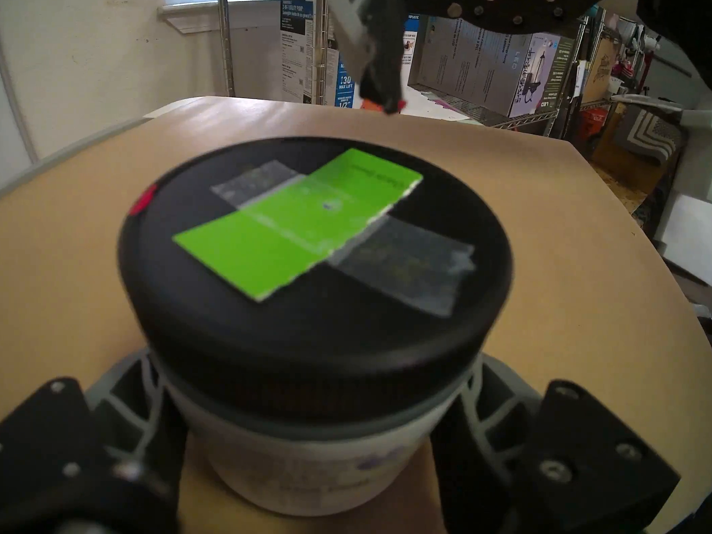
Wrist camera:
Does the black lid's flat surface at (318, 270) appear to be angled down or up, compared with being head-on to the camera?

Up.

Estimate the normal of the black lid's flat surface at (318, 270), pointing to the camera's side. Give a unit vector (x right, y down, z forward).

x=0.12, y=-0.69, z=-0.71

